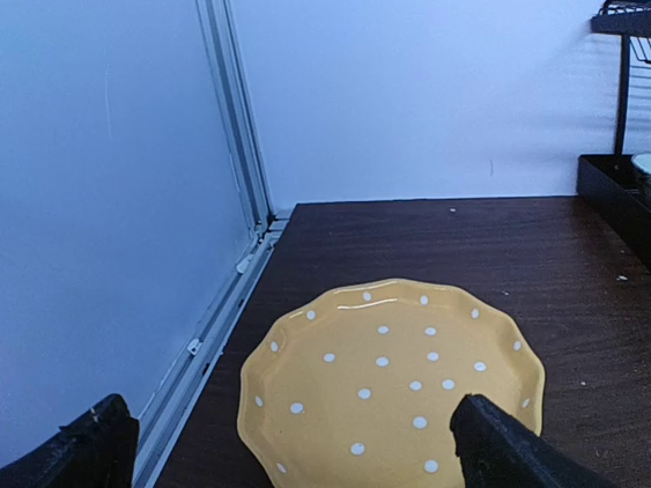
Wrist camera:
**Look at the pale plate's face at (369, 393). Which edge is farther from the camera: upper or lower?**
the upper edge

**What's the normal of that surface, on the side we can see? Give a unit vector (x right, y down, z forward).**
x=-0.12, y=-0.84, z=-0.54

